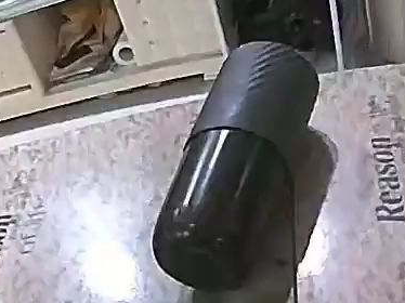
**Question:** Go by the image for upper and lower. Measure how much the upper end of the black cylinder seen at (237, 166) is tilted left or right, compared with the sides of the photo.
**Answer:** 18° right

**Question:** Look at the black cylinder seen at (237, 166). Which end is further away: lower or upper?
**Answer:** upper

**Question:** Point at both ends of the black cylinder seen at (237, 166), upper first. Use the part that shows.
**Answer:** (280, 44) and (199, 290)

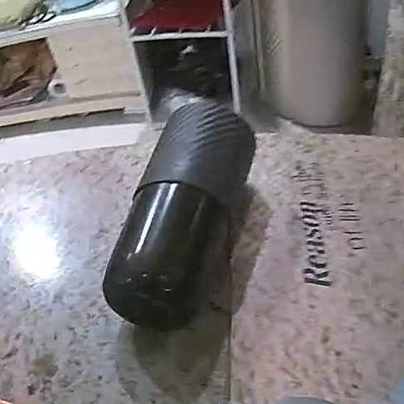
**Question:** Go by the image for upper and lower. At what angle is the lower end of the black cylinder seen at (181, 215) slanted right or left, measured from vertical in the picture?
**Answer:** 20° left

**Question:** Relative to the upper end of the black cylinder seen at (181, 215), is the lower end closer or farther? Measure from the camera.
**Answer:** closer

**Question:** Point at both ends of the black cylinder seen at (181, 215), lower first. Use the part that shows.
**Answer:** (141, 327) and (221, 103)

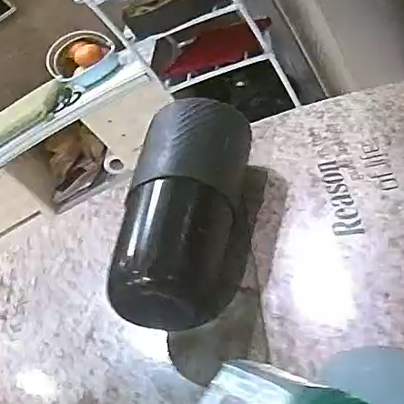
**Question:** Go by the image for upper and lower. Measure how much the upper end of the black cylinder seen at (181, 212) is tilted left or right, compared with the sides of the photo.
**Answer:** 12° right

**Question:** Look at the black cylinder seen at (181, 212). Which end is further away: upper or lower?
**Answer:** upper

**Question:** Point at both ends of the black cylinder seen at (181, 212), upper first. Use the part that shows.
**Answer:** (206, 99) and (158, 329)

